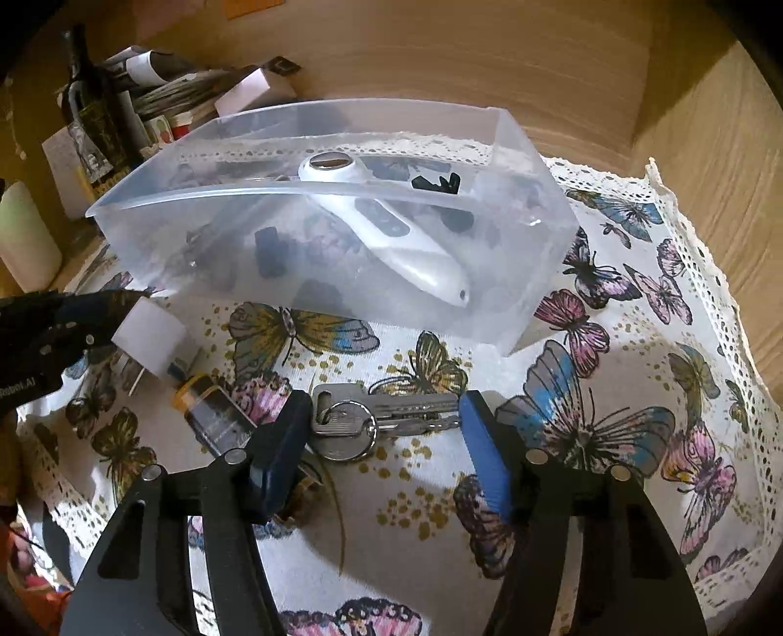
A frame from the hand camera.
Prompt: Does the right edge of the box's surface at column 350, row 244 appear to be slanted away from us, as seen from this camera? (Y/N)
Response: N

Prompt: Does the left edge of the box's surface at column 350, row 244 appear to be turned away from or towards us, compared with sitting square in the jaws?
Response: away

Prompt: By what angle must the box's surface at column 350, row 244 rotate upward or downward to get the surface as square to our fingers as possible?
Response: turn it 43 degrees up

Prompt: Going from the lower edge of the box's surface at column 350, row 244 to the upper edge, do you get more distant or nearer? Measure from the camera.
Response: nearer

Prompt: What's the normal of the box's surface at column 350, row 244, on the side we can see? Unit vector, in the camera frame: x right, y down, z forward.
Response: x=-0.19, y=0.81, z=-0.55

